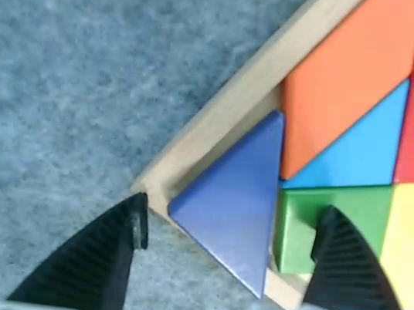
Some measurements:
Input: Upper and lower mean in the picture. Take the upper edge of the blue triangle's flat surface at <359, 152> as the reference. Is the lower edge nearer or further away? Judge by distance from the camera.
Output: Further away
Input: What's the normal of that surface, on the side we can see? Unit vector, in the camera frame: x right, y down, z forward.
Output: x=0.05, y=0.41, z=-0.91
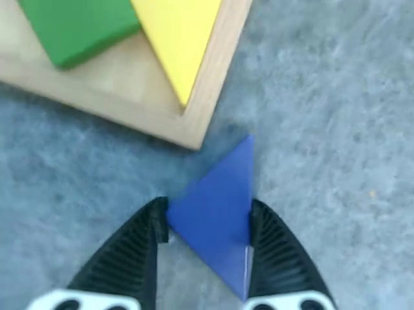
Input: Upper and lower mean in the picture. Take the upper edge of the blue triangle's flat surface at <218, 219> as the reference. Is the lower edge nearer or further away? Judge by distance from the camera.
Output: Further away
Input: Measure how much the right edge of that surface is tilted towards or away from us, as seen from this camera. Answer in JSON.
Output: {"direction": "towards", "degrees": 3}
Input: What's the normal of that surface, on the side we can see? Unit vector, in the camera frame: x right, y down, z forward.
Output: x=-0.08, y=0.11, z=-0.99
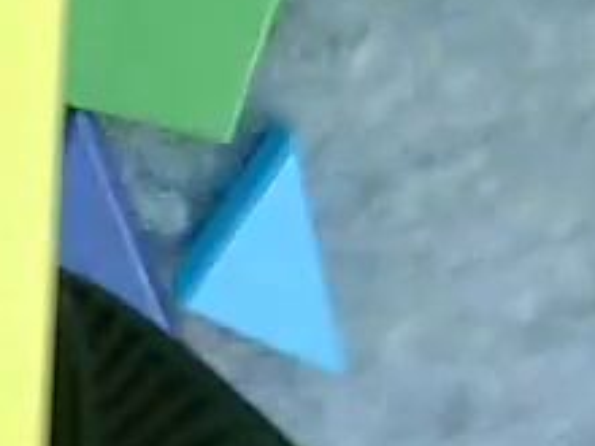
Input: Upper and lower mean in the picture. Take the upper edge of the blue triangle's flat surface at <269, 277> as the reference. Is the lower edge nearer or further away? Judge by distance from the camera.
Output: Further away
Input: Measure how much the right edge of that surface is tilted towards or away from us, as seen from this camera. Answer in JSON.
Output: {"direction": "away", "degrees": 16}
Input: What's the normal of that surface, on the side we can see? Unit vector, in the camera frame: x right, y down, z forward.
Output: x=0.27, y=0.44, z=-0.86
